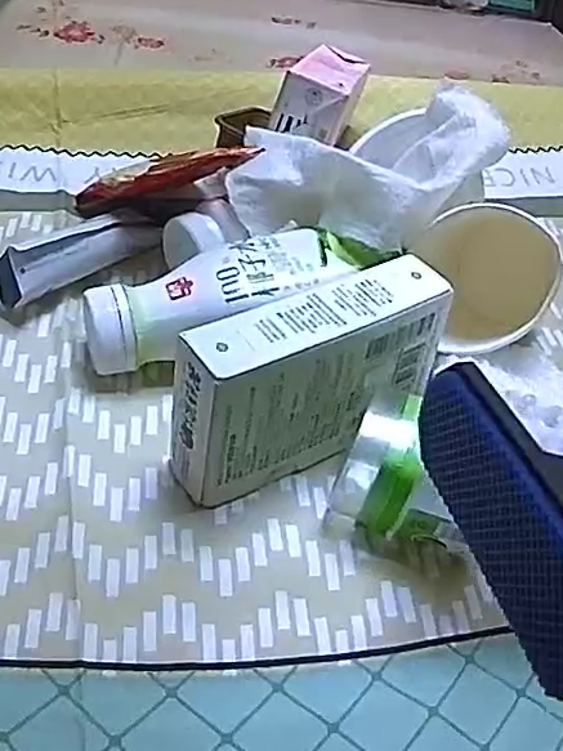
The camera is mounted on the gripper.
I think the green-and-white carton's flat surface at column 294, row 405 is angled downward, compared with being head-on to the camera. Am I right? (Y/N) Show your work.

Normal (right, down, forward): [0.55, 0.59, -0.59]
Result: Y

